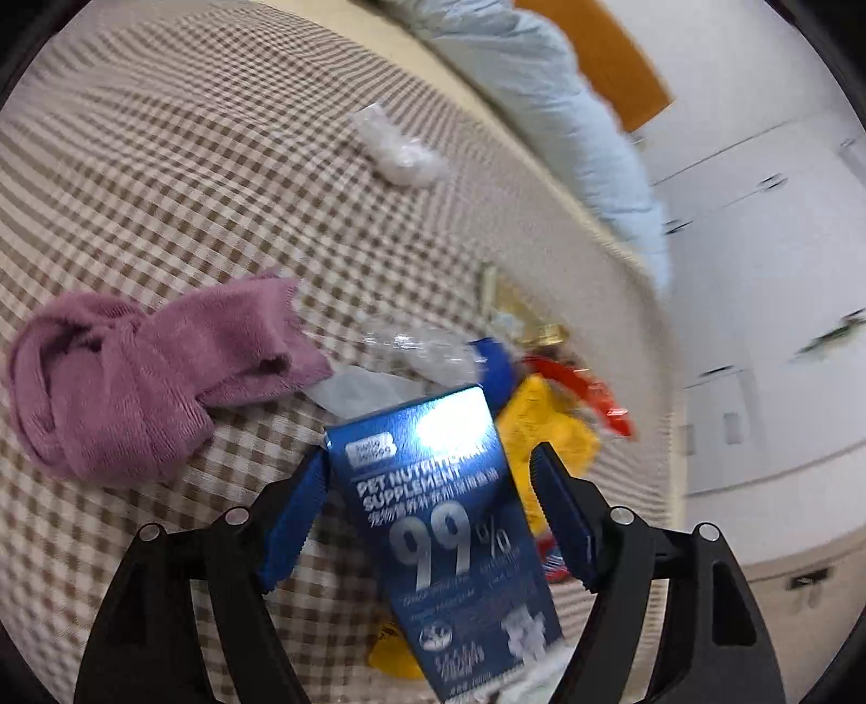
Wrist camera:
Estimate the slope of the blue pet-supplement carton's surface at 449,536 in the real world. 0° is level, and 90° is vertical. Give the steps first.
Normal (right, down, forward): [0.29, -0.31, -0.91]
Up: [0.62, -0.31, -0.72]
Result: 22°
